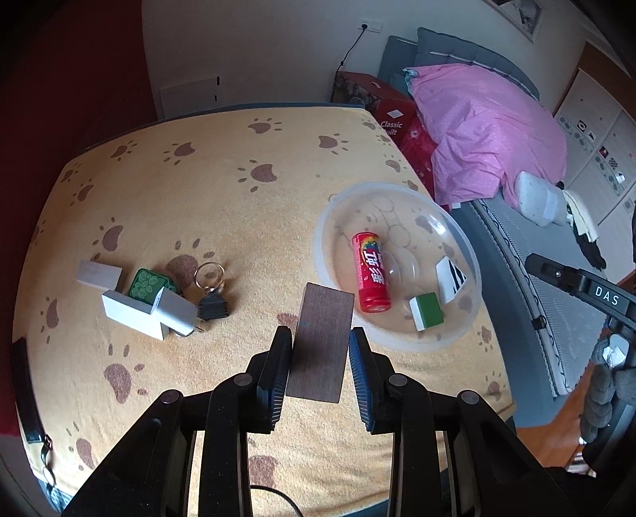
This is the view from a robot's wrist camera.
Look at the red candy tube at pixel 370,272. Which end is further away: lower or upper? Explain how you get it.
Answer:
Ends: upper 364,232; lower 375,312
Axis, lower to upper (right, down, forward): [-0.05, -0.90, 0.43]
Result: upper
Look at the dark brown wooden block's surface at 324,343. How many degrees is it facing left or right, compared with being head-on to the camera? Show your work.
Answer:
Normal (right, down, forward): [0.20, -0.39, -0.90]
Result: right by 13°
